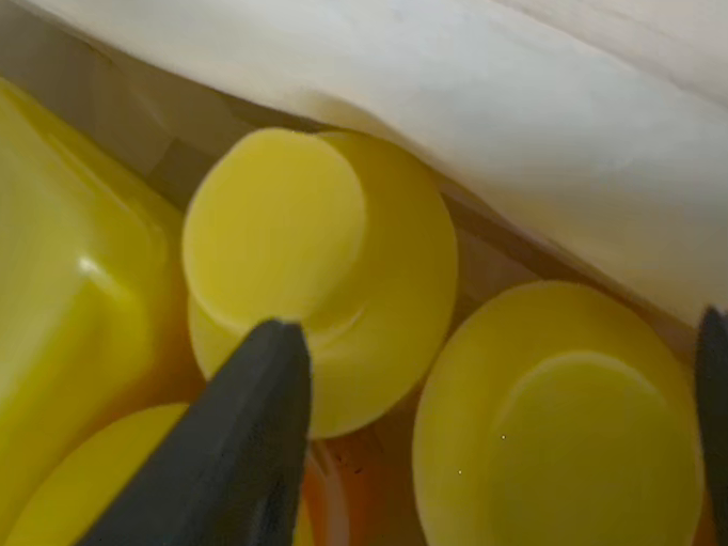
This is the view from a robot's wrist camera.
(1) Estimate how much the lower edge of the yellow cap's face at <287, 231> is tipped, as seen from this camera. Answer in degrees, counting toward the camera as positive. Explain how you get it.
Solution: Normal (right, down, forward): [-0.13, -0.09, -0.99]
Result: 9
